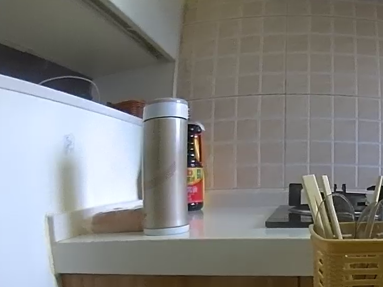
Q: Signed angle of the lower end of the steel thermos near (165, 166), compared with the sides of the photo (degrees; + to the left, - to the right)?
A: -1
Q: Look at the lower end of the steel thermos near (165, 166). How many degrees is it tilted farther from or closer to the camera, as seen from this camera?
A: Closer to the camera by 3 deg.
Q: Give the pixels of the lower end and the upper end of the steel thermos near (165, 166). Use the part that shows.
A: (168, 235) and (166, 97)
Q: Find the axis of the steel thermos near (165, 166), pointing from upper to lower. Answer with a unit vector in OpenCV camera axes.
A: x=0.02, y=0.99, z=-0.12
